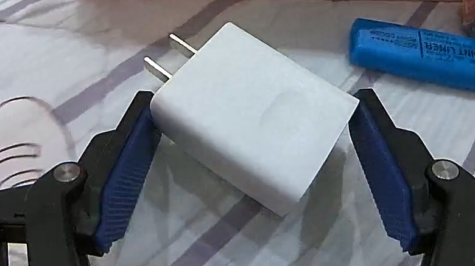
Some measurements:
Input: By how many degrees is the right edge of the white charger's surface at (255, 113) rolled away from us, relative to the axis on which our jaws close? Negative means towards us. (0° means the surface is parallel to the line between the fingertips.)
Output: 5
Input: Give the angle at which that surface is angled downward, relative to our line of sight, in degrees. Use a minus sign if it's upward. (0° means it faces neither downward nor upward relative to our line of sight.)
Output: -28
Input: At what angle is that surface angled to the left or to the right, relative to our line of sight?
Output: 7 degrees to the right
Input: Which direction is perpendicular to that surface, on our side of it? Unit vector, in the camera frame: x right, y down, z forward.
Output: x=0.07, y=-0.42, z=-0.90
